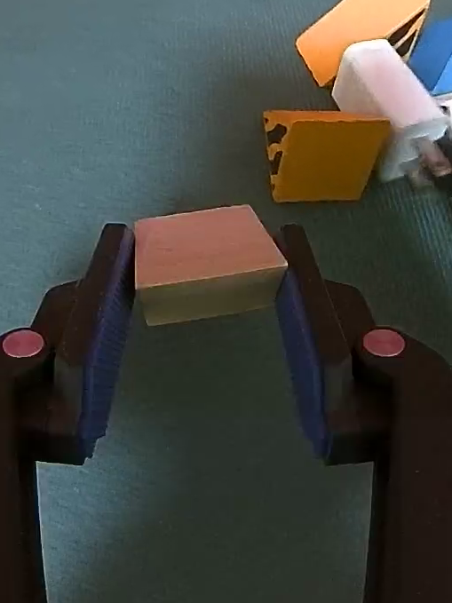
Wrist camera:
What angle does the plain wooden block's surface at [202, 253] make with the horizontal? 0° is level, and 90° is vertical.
25°.
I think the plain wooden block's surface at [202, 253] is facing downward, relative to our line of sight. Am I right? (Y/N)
N
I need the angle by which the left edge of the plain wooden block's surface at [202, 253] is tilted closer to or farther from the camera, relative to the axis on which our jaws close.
Farther by 6°.
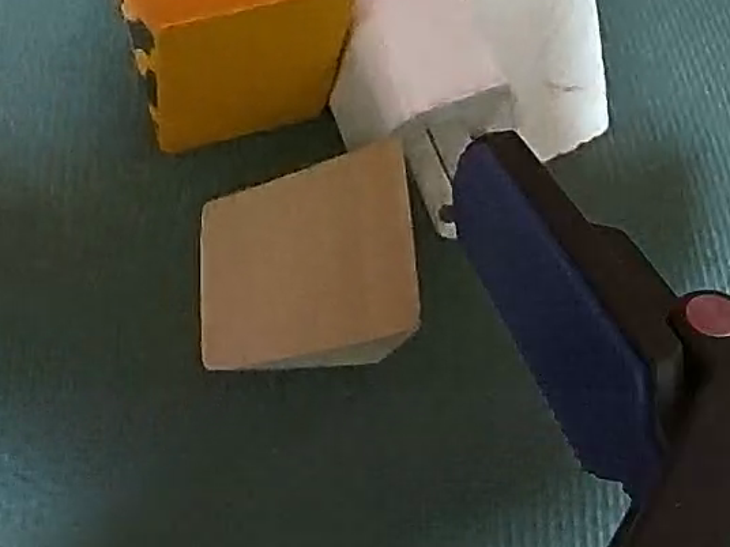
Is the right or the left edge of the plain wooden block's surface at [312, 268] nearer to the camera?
Right.
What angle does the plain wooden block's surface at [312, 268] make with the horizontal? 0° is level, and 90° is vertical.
40°.
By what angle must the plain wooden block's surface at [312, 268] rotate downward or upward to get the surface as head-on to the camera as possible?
Turn it down by 5°.
